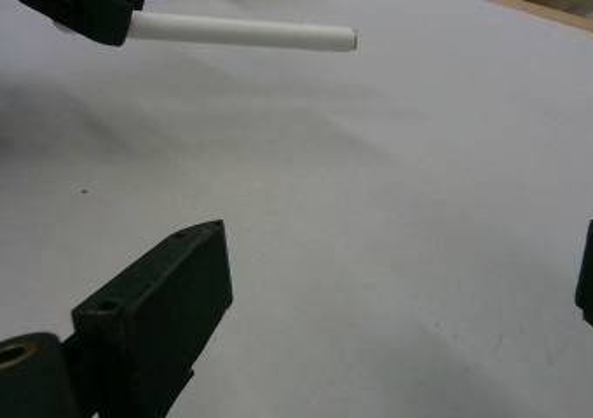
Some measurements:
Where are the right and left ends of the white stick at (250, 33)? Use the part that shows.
(356, 40) and (125, 24)
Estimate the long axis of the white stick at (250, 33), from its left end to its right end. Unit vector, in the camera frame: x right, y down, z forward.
[0.99, 0.04, -0.11]
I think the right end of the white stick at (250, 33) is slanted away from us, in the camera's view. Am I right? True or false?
False
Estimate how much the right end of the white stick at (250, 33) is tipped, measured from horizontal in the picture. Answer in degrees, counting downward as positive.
4
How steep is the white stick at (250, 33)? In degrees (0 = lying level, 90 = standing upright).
4°
